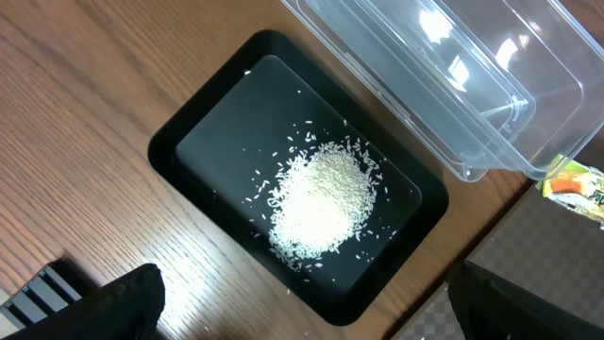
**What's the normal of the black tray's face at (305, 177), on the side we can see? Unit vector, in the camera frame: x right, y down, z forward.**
[0.09, -0.05, -1.00]

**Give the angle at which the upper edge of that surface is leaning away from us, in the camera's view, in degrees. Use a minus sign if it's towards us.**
2

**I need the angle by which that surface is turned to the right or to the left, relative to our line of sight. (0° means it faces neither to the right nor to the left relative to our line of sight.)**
6 degrees to the right

